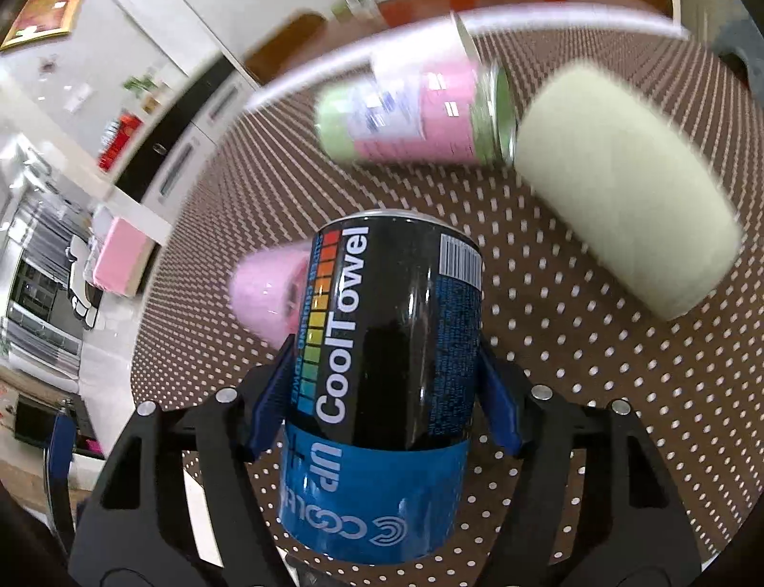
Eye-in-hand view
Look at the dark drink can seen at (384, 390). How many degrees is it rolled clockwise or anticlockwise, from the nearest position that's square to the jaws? clockwise by 7 degrees
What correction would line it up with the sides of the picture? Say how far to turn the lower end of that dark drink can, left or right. turn it right by 6 degrees
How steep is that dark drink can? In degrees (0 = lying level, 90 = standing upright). 7 degrees
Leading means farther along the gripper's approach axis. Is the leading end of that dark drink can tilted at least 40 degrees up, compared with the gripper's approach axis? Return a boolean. true
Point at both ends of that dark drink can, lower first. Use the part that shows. (363, 563) and (402, 210)
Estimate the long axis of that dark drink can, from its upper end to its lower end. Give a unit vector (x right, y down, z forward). (-0.11, 0.97, -0.21)
